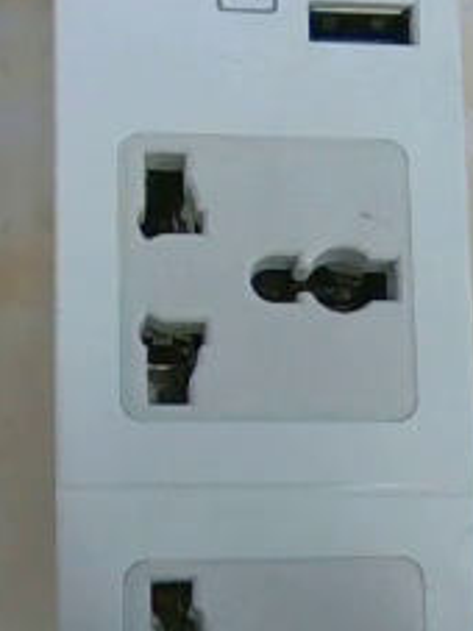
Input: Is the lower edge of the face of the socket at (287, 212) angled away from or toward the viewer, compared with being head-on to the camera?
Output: Toward the viewer
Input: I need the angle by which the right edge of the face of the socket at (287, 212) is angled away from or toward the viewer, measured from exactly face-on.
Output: Away from the viewer by 8°
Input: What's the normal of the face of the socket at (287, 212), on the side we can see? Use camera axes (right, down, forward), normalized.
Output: x=0.09, y=-0.31, z=-0.95
